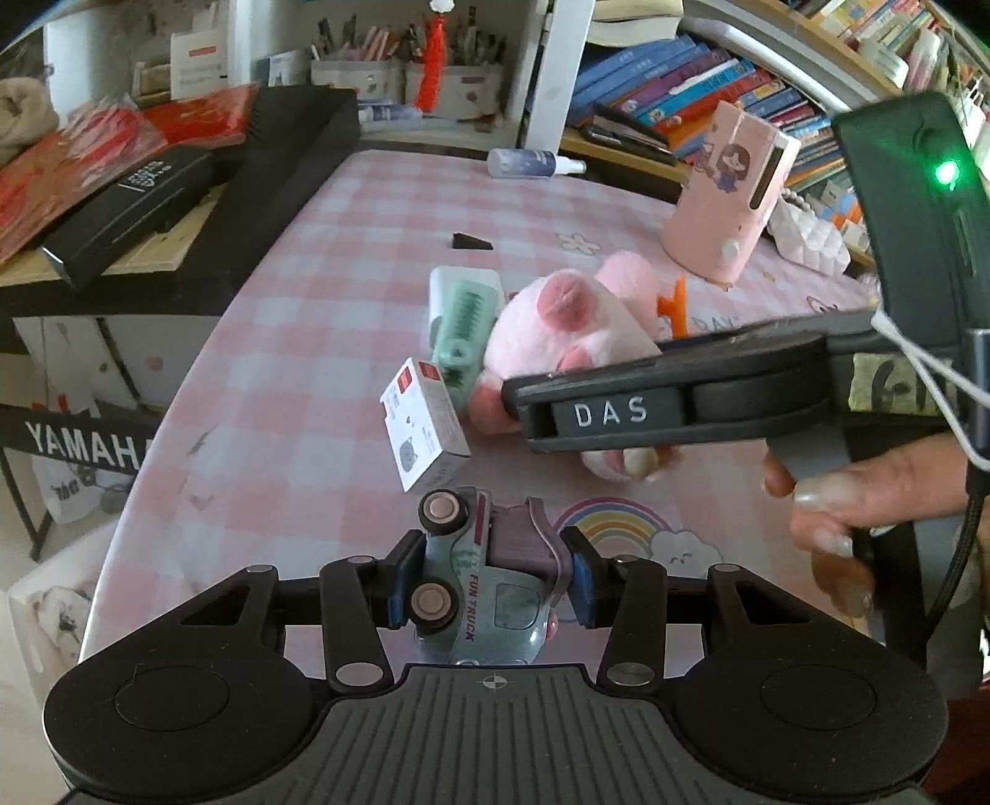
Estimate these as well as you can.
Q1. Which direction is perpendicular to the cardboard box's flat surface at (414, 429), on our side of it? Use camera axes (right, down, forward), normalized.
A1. [-0.70, -0.19, -0.69]

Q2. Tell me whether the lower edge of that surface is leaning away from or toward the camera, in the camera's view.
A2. Toward the camera.

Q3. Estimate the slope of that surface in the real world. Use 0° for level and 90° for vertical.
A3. 59°.

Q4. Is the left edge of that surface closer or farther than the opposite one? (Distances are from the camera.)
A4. Farther.

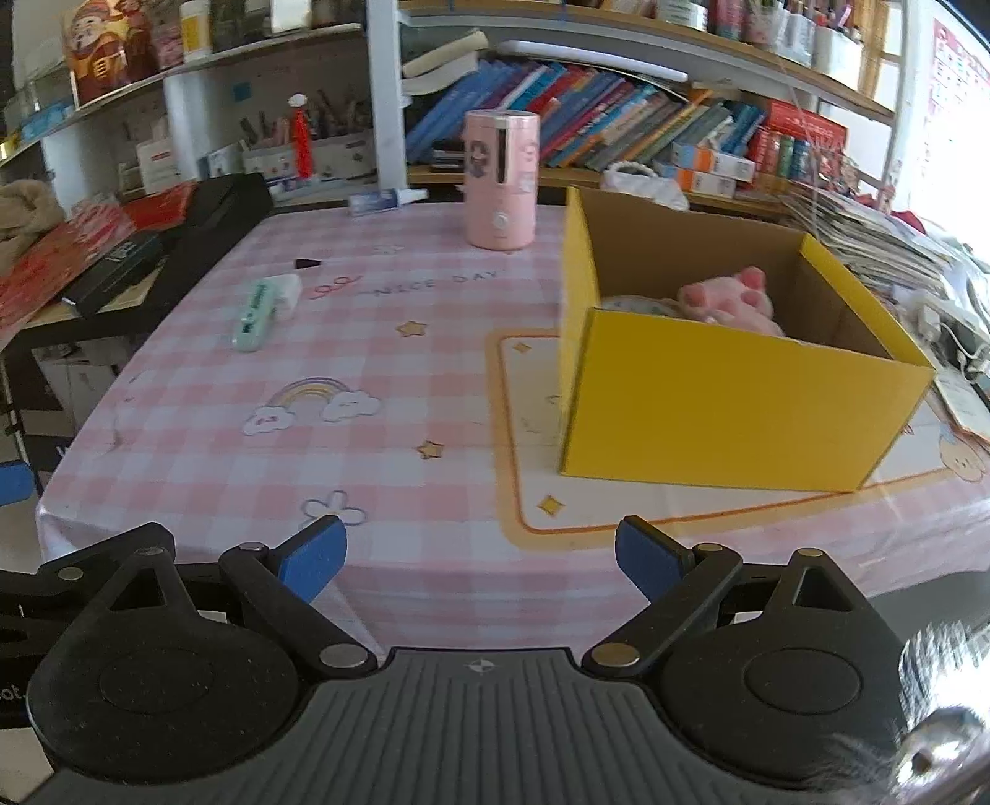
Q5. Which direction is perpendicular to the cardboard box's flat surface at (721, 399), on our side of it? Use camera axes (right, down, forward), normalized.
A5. [-0.10, 0.67, -0.73]

